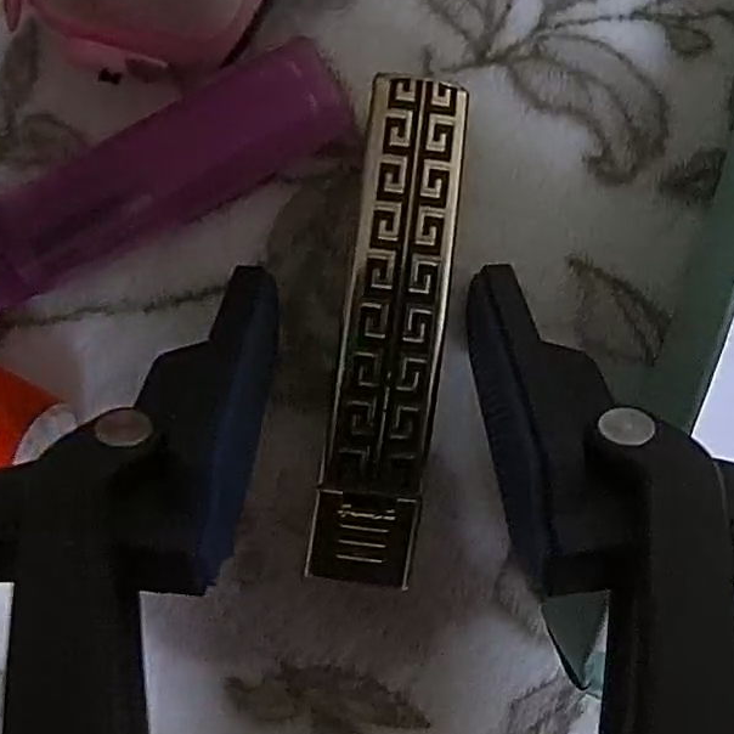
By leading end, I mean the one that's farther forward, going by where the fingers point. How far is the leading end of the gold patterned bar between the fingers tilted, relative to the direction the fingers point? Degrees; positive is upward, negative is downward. 56
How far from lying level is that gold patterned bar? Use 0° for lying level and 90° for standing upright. 0 degrees
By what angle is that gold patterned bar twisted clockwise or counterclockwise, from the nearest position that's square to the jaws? Clockwise by 8 degrees
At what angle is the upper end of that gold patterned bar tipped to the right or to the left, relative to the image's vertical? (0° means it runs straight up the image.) To the right by 7 degrees
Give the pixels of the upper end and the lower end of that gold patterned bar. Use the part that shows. (420, 77) and (358, 584)
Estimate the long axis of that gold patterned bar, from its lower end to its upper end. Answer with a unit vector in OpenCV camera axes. (0.12, -0.99, -0.04)
